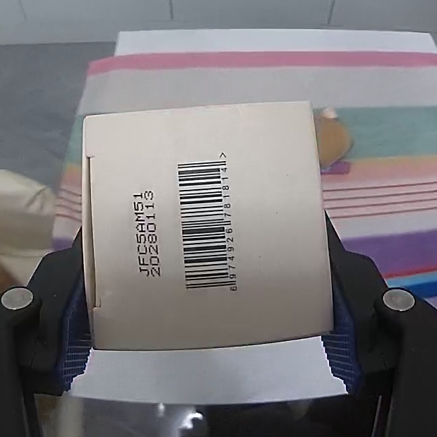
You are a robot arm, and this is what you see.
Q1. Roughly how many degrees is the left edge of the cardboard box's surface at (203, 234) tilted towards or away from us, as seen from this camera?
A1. Away by 3°

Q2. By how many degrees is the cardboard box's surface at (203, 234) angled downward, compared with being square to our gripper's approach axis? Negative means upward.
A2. -32

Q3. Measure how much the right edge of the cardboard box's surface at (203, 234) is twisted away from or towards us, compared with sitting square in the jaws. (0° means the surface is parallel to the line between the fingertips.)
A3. Towards by 3°

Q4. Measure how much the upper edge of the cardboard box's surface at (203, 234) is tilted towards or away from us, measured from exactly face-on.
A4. 0°

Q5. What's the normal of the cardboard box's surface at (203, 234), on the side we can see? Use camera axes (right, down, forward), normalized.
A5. (-0.01, -0.03, -1.00)

